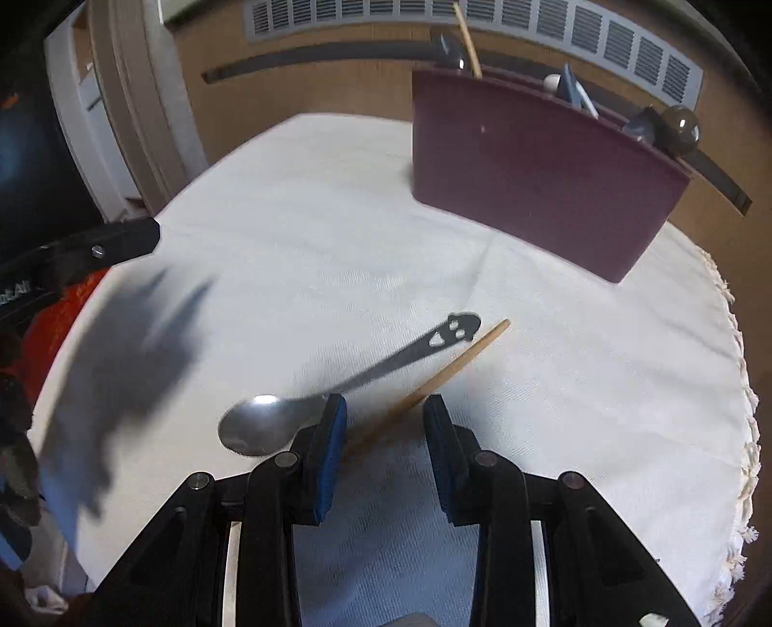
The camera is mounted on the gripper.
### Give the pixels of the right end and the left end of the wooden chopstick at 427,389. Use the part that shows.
508,319 and 342,453

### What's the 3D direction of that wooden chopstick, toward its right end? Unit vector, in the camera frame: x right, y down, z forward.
x=0.78, y=-0.51, z=0.35

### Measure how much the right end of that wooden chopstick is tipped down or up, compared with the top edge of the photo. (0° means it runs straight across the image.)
Up by 39 deg

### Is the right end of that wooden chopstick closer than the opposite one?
No

